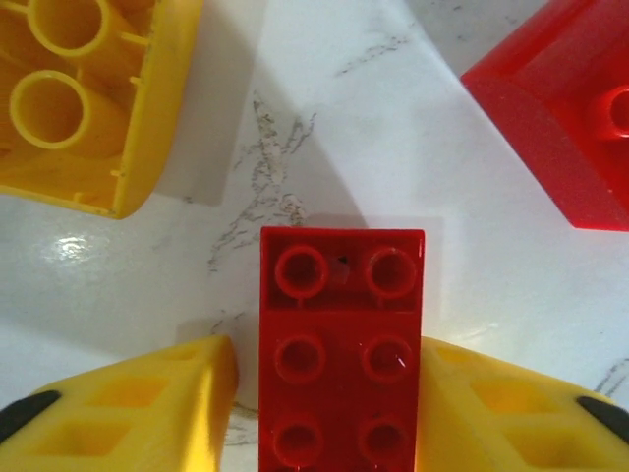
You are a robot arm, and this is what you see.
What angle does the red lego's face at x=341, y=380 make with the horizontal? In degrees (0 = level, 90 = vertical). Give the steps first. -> Normal (right, down, forward): (-0.01, 0.09, -1.00)
Up: (0.06, 0.08, -1.00)
Result: 4°.
